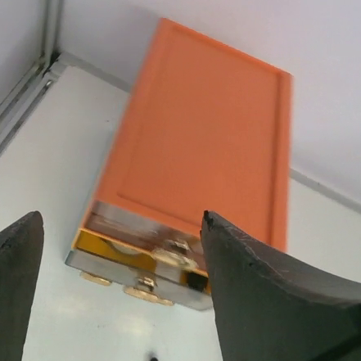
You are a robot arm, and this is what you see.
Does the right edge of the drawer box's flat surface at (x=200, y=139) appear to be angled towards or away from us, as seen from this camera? away from us
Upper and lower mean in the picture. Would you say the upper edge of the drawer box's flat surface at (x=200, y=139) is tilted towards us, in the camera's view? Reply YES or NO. NO
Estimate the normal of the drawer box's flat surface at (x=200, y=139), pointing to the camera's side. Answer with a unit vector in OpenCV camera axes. [0.40, -0.44, -0.81]
